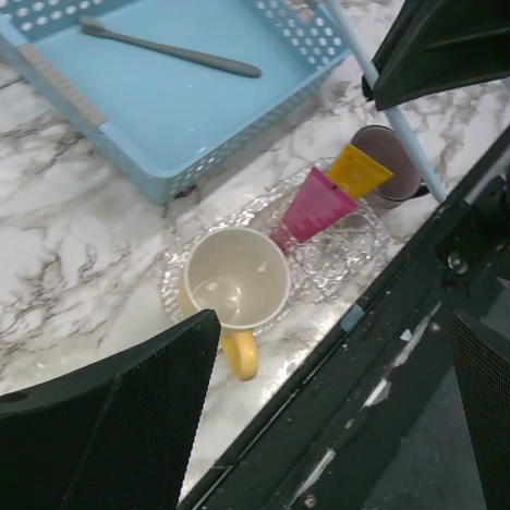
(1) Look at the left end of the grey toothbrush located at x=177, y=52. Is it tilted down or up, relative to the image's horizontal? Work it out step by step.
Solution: Ends: left x=79, y=27; right x=261, y=73
Result: Up
